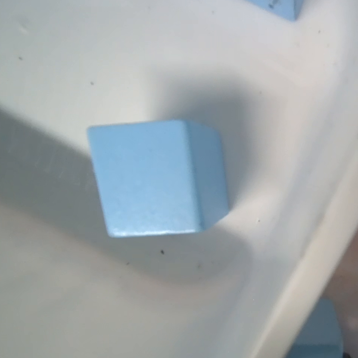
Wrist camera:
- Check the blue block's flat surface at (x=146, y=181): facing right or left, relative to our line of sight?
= Left
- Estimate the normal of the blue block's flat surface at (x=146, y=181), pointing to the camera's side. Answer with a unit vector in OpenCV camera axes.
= x=-0.44, y=0.02, z=-0.90
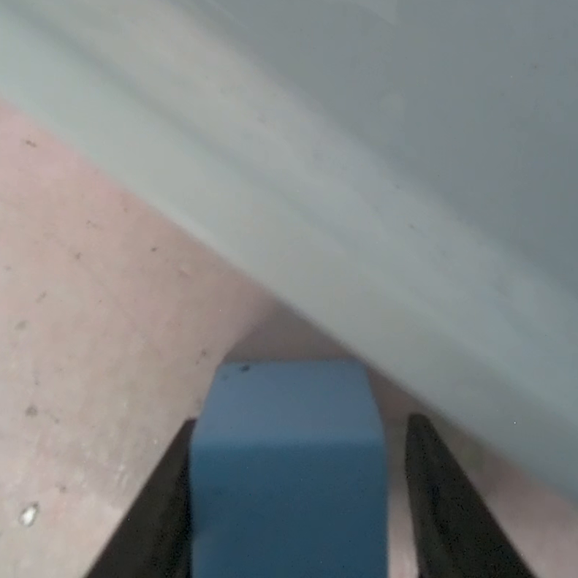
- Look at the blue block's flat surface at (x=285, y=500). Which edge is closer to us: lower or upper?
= Upper
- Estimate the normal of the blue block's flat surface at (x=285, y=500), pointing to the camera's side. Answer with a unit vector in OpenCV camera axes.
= x=-0.01, y=0.12, z=-0.99
